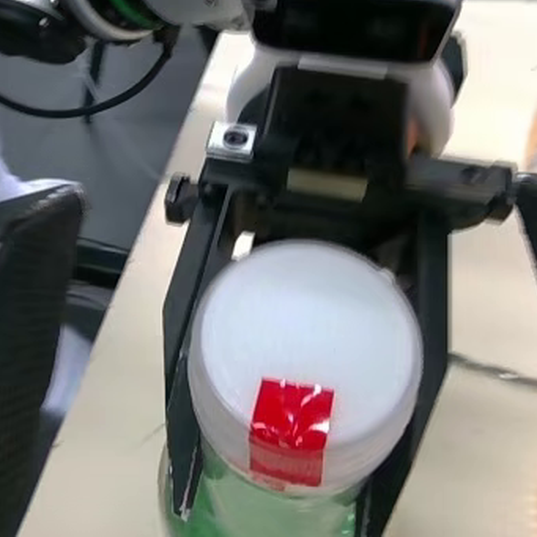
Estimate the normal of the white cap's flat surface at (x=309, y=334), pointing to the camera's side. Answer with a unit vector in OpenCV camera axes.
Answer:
x=0.05, y=-0.54, z=-0.84
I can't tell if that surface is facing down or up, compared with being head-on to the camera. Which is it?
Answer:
up
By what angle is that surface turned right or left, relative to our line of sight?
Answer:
7° right
